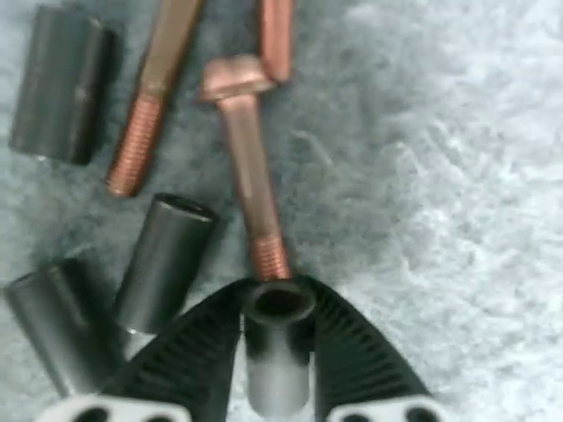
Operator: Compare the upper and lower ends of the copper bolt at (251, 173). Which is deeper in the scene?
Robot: lower
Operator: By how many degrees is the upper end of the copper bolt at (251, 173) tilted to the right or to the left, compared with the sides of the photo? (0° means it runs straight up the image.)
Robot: left by 12°
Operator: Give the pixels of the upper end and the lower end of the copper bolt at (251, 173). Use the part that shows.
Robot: (226, 58) and (275, 281)
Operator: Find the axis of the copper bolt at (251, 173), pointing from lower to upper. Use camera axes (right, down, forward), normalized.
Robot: x=-0.19, y=-0.95, z=-0.24
